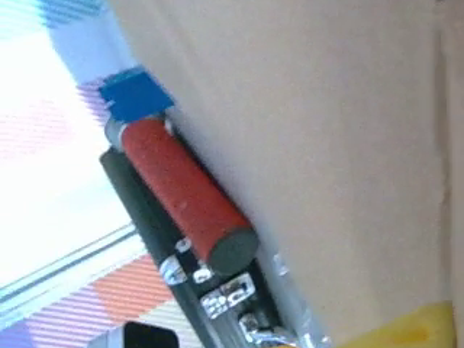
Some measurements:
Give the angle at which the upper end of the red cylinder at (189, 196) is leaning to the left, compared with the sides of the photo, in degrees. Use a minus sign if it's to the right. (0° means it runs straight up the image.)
40

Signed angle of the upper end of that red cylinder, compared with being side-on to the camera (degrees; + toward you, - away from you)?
-50

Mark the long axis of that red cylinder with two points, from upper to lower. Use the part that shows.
(130, 124) and (247, 265)

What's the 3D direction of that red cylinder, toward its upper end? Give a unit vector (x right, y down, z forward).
x=-0.45, y=-0.49, z=0.75

